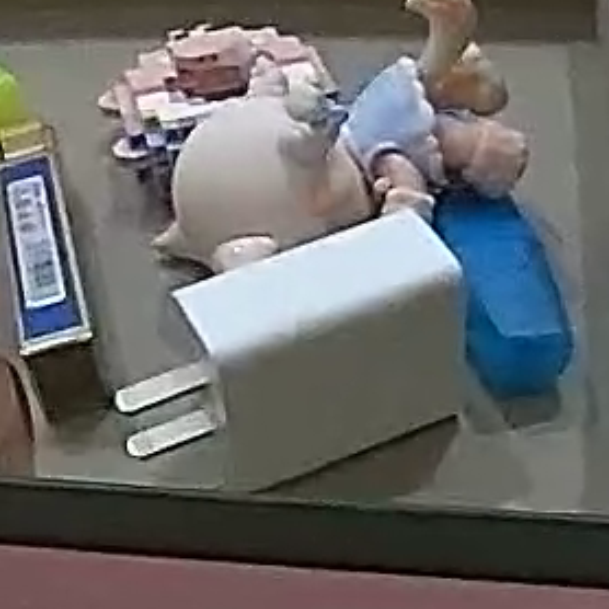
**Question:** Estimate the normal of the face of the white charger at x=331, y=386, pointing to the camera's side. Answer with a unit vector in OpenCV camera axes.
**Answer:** x=0.42, y=0.57, z=-0.70

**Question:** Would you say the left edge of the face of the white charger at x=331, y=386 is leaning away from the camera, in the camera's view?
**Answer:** No

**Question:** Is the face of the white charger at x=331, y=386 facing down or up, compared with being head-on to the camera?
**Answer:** Down

